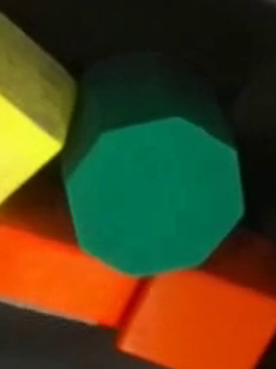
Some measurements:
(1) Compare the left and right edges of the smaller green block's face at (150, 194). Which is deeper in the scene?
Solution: Right
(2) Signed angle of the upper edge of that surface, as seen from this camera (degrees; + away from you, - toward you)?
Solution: -32
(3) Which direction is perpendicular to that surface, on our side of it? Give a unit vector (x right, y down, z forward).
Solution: [0.14, 0.52, -0.84]
